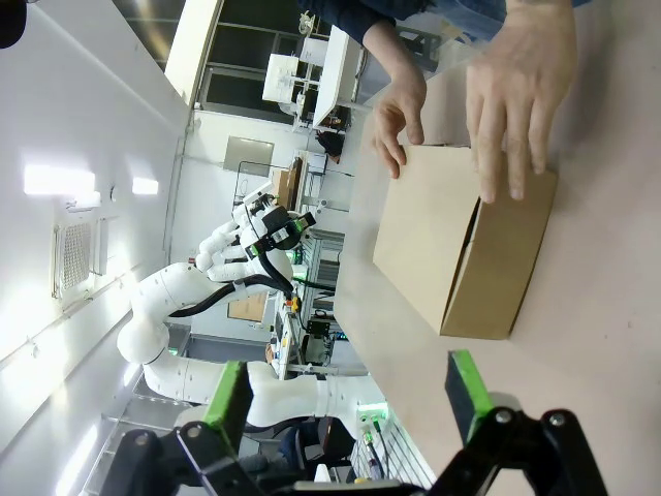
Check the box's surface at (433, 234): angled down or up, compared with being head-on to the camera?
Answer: up
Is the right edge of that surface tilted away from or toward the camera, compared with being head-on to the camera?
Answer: toward
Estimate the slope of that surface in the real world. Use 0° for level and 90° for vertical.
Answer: 1 deg
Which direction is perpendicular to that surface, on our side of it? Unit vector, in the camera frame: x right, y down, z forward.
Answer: (-0.97, -0.14, -0.22)
